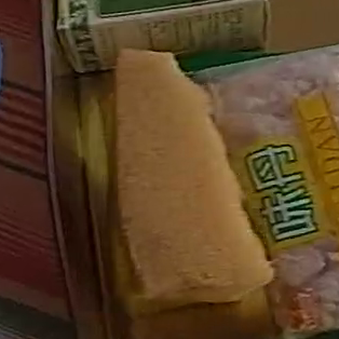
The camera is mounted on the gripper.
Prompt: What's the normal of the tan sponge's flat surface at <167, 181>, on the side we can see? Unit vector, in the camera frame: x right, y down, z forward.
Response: [-0.08, -0.36, -0.93]

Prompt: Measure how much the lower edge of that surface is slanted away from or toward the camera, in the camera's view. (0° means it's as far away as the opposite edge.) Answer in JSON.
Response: {"direction": "toward", "degrees": 20}

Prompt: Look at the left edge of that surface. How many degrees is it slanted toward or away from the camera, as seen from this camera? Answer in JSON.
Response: {"direction": "away", "degrees": 5}

